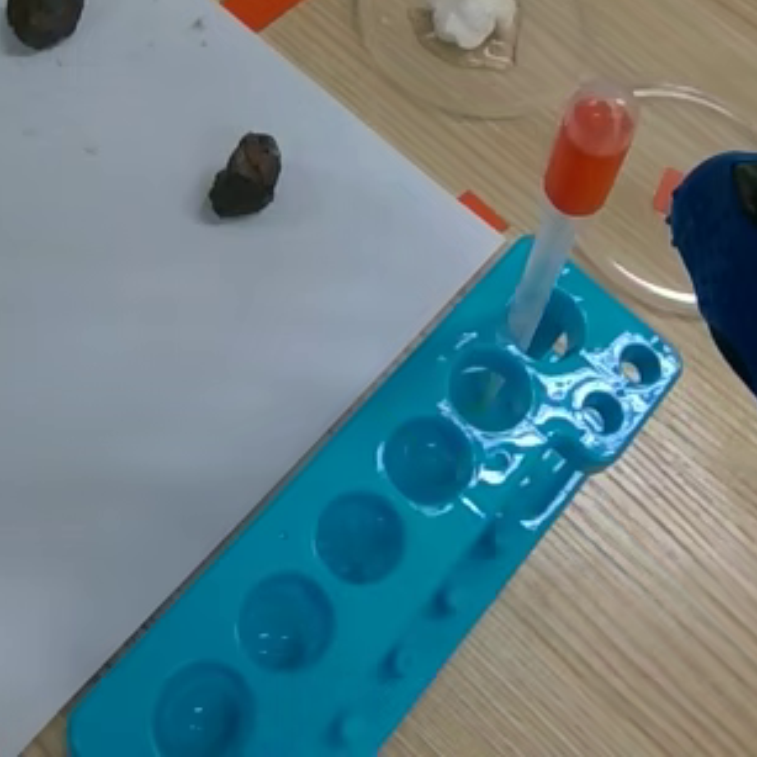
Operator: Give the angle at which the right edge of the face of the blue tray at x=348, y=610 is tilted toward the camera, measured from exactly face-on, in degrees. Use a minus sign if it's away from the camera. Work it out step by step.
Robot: Normal (right, down, forward): x=0.14, y=-0.30, z=-0.94
Result: -6
